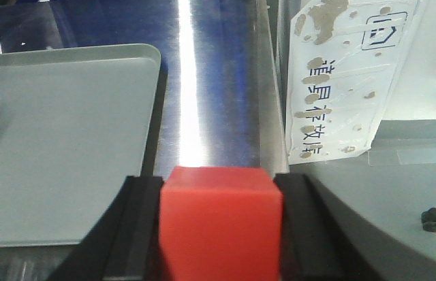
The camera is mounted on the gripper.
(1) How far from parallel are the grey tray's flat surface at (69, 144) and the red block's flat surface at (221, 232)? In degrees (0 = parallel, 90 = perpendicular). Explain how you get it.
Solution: Normal (right, down, forward): (-0.11, -0.55, -0.82)
Other normal: (0.04, 0.18, -0.98)
Result: 45 degrees
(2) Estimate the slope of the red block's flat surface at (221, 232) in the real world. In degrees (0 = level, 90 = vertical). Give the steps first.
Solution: Normal (right, down, forward): (0.04, 0.18, -0.98)
Up: (-0.10, -0.58, -0.81)
Result: 46 degrees
